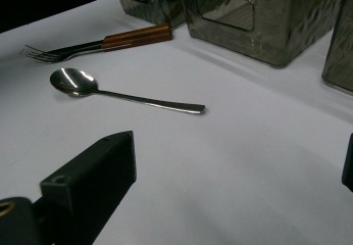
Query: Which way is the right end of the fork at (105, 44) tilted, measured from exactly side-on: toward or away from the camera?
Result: Toward.
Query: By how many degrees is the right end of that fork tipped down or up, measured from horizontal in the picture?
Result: 12 deg up.
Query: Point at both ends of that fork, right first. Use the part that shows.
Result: (171, 30) and (24, 61)
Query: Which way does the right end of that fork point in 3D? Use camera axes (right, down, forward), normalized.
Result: (0.95, -0.17, -0.24)
